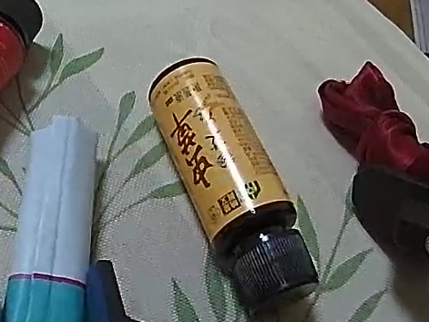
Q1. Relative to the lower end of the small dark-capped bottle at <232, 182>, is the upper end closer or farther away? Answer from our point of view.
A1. Farther away.

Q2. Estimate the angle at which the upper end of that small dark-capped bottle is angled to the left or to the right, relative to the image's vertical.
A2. 24 deg left.

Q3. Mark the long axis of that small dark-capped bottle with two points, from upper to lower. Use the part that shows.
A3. <176, 63> and <281, 303>

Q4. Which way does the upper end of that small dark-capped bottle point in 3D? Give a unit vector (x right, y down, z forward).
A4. (-0.37, -0.82, 0.44)

